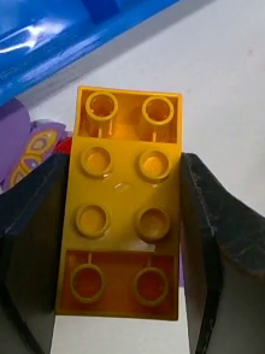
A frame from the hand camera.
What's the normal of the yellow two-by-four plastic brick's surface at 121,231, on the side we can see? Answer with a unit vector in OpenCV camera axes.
x=0.05, y=-0.14, z=-0.99
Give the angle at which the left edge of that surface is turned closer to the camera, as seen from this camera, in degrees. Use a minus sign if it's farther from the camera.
2
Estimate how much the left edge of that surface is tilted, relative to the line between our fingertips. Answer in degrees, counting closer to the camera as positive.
5
